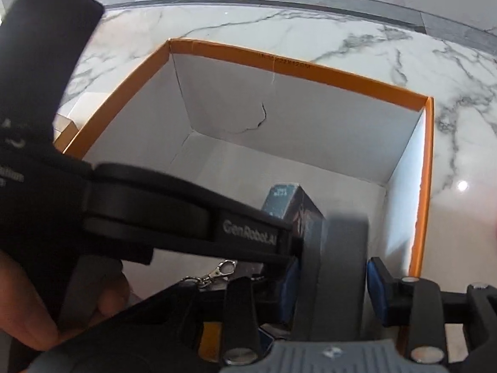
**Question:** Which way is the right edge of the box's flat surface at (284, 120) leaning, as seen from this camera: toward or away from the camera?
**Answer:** toward the camera

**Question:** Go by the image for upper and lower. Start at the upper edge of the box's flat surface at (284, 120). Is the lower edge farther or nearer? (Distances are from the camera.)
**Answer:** farther

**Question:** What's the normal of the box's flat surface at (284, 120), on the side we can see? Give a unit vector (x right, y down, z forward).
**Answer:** [-0.38, 0.78, -0.49]

